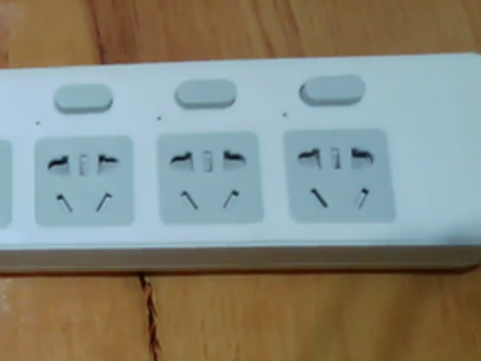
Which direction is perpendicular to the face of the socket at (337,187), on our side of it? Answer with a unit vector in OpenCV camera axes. (0.24, -0.38, -0.89)
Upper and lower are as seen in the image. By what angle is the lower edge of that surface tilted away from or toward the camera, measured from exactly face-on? Toward the camera by 23 degrees.
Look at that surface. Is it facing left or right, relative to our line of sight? Right.
